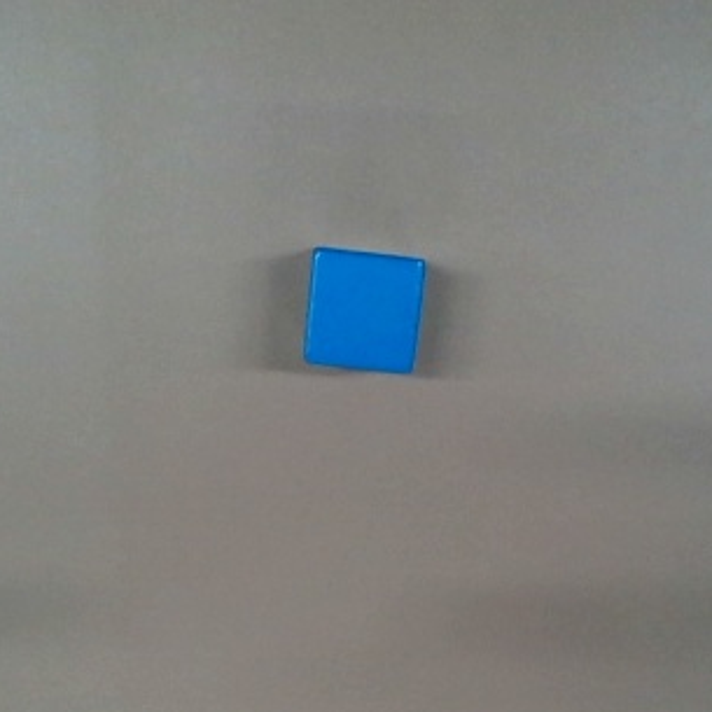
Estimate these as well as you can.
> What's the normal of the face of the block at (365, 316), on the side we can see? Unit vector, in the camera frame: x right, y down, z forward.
[0.03, 0.08, -1.00]
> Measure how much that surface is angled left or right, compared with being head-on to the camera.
Right by 2 degrees
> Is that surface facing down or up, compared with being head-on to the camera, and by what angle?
Down by 2 degrees
